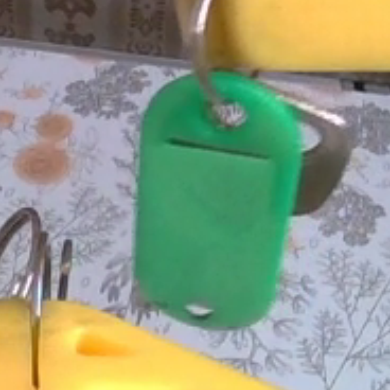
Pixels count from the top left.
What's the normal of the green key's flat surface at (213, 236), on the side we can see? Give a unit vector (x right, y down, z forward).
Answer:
[-0.22, 0.48, -0.85]
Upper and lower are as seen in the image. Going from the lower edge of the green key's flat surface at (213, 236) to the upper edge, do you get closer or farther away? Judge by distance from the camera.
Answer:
closer
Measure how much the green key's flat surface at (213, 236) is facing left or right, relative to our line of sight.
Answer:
left by 14 deg
